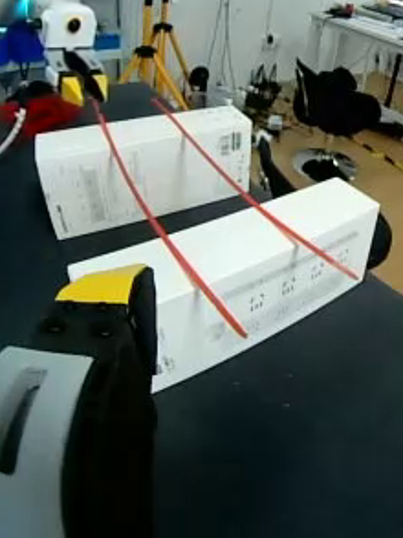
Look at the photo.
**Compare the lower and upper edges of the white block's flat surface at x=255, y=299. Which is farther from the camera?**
lower

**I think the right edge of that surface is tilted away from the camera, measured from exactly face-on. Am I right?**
yes

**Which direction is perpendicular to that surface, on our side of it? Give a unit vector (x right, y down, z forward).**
x=0.46, y=0.61, z=-0.65

